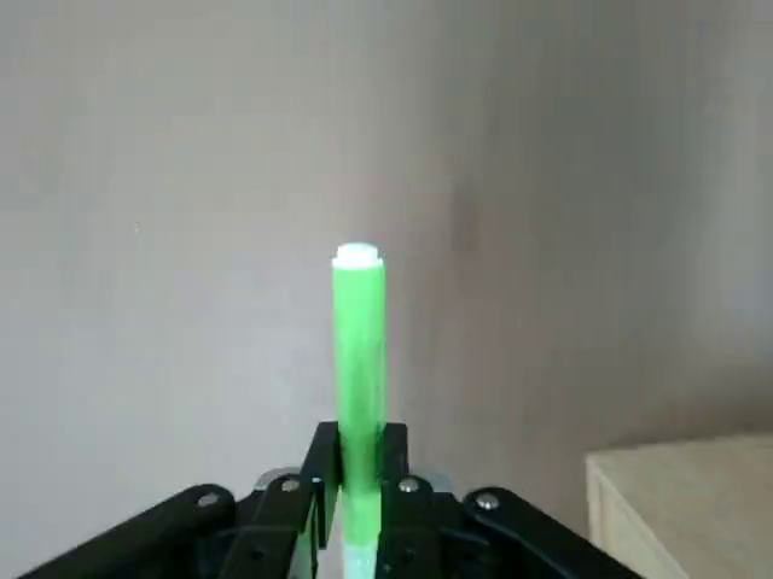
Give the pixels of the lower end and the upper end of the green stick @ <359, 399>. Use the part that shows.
<364, 578> and <355, 242>
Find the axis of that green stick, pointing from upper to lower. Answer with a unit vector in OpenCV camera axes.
(0.02, 1.00, 0.09)
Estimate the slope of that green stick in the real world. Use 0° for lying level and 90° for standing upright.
2°
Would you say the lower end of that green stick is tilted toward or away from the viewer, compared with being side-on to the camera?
away from the viewer
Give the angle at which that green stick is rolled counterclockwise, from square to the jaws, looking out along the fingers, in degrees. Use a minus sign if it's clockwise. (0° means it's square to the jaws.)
1
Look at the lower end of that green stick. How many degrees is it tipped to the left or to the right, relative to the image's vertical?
1° to the right
